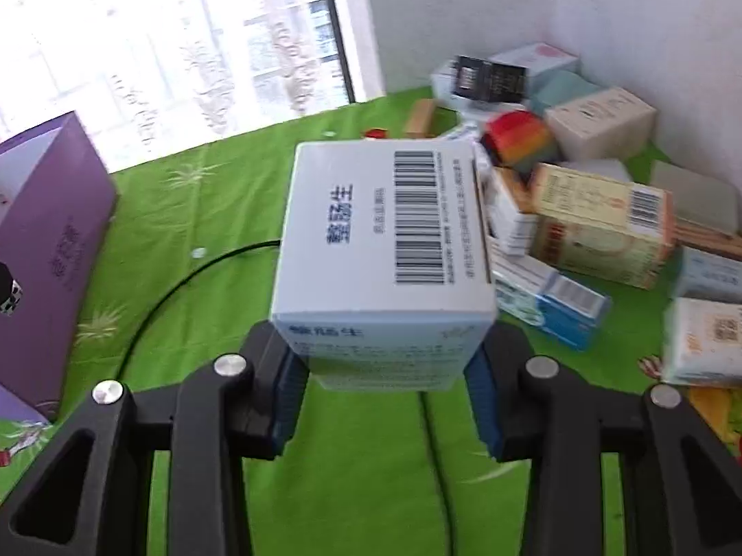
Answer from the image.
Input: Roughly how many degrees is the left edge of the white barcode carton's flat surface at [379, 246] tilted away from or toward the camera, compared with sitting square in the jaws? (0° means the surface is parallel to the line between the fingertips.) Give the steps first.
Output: Normal (right, down, forward): [-0.06, -0.37, -0.93]
Line between the fingertips: [1.00, 0.01, -0.03]
Result: away by 2 deg
